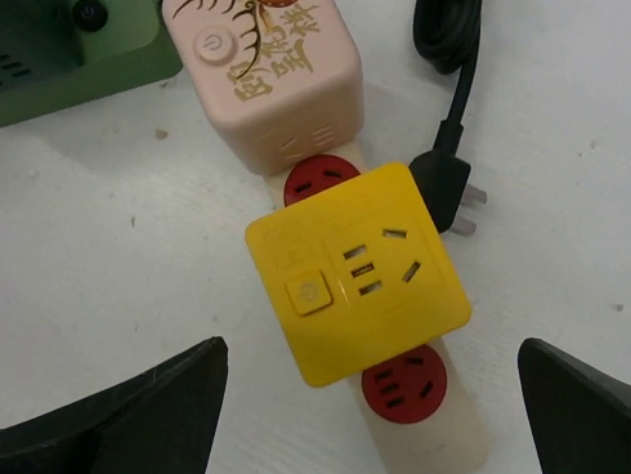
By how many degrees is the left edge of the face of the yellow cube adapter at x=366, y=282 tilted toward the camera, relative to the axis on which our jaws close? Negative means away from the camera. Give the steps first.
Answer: Normal (right, down, forward): (-0.14, -0.20, -0.97)
Line between the fingertips: (0.99, -0.01, -0.12)
Result: -1
